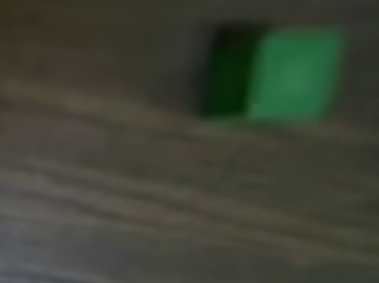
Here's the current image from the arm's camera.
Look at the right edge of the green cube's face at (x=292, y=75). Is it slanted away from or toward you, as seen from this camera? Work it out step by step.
Normal (right, down, forward): x=0.56, y=-0.02, z=-0.83
Result: Away
